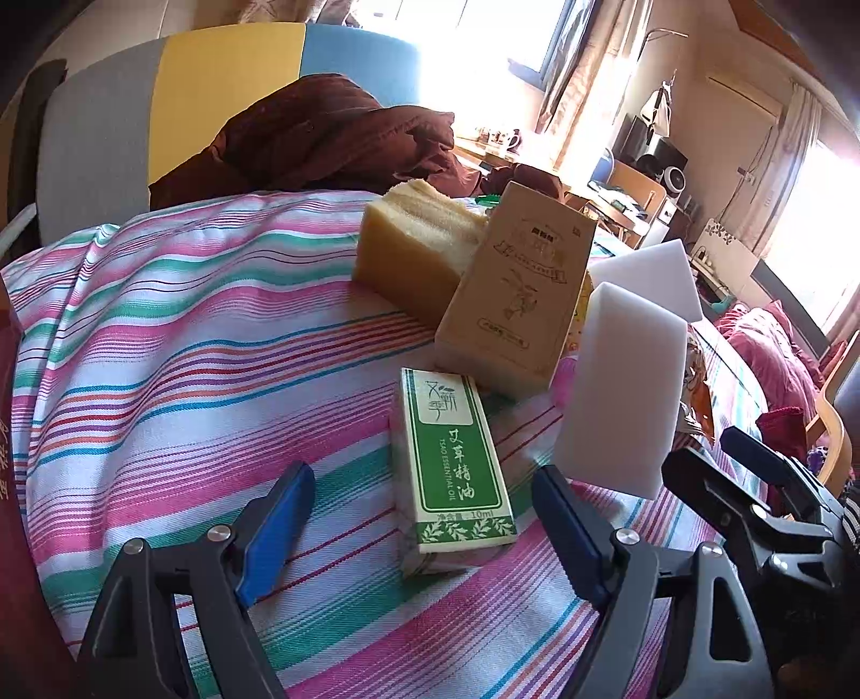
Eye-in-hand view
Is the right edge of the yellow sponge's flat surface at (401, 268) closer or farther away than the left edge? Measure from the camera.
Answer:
closer
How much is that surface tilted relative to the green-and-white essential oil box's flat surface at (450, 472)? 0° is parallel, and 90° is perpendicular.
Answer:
90 degrees
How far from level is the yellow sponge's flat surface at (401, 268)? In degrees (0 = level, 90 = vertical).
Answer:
90 degrees
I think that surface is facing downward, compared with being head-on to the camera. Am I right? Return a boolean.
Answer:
true
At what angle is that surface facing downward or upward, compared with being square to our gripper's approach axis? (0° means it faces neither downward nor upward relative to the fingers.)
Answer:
down by 22 degrees
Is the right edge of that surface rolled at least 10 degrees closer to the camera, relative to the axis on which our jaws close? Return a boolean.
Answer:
true
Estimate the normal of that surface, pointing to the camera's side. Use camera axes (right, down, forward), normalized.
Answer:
[-0.52, 0.46, -0.72]
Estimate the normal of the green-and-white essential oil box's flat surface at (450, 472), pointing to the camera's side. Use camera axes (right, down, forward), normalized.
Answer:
[0.24, -0.73, -0.63]
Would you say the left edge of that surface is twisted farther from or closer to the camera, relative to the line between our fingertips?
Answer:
closer
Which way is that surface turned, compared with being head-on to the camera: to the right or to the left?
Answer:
right
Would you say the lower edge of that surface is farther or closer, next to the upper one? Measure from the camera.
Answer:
closer
